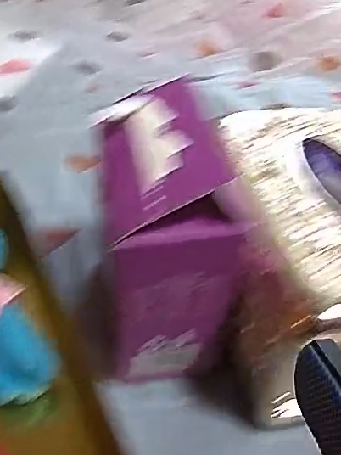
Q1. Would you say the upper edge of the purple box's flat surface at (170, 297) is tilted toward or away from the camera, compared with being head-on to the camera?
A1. toward

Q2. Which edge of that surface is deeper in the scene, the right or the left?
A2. right

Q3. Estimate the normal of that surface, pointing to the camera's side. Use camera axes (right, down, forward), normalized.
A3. [0.23, 0.66, -0.71]

